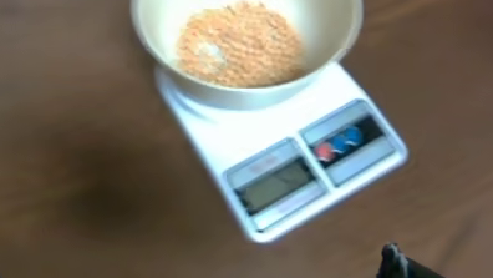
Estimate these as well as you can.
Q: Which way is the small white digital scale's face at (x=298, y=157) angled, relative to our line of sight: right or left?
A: right
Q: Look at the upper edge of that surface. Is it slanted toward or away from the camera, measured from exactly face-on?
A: away from the camera
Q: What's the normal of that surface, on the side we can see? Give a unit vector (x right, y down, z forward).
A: x=0.14, y=-0.35, z=-0.93
